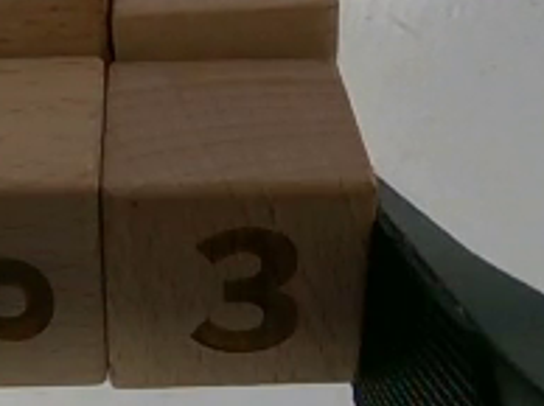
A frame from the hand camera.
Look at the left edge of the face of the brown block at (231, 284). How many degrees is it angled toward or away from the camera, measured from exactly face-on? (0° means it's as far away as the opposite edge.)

4 degrees toward

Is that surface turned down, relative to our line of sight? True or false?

true

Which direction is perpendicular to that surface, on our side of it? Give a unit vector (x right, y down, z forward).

[0.09, 0.55, -0.83]

